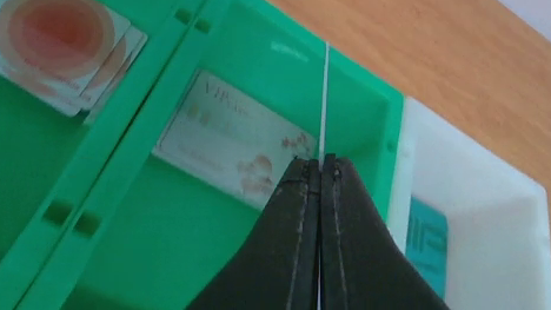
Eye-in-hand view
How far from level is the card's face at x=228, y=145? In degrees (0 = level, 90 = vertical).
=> 4 degrees.
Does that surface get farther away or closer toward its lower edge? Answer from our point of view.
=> Closer.
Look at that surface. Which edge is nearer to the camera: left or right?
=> The left edge.
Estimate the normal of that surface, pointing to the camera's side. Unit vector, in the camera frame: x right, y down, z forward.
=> (0.48, -0.20, -0.85)
